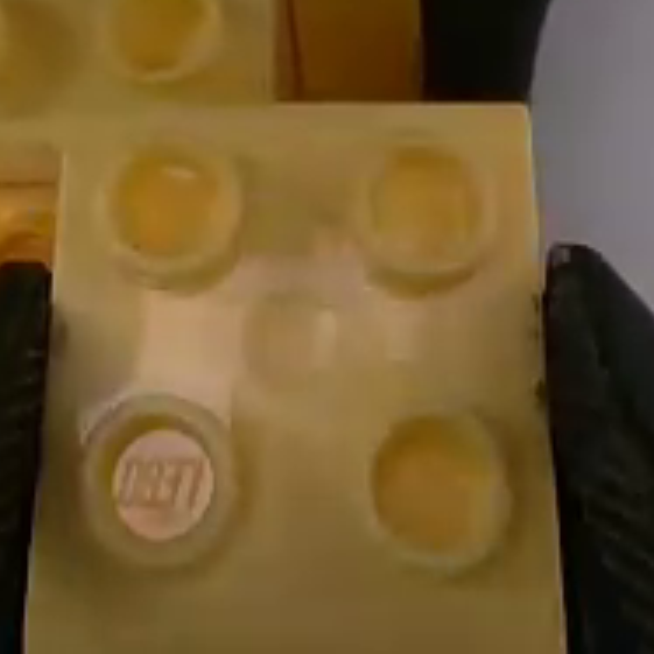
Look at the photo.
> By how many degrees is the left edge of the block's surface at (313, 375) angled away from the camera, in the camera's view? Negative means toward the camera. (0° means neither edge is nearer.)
3
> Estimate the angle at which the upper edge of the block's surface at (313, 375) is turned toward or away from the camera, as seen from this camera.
away by 5 degrees
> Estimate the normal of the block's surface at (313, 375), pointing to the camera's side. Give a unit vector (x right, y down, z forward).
[-0.05, -0.13, -0.99]
